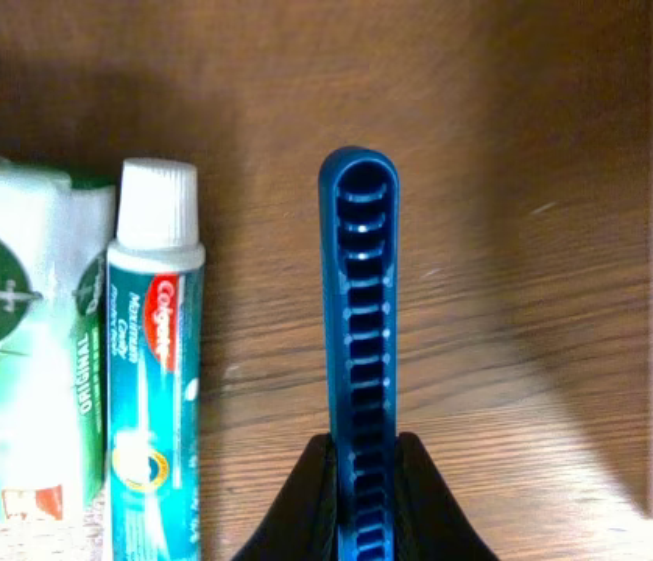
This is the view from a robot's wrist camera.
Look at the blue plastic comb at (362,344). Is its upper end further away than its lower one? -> no
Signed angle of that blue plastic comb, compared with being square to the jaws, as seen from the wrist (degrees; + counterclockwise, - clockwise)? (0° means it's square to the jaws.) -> 1
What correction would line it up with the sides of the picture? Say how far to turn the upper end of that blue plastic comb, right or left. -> turn it right by 1 deg
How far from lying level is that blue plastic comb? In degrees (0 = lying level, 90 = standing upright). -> 2 deg
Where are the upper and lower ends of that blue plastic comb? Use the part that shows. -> (359,147) and (365,560)
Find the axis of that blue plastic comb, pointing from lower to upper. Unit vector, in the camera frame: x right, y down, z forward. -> x=-0.03, y=-0.97, z=-0.22
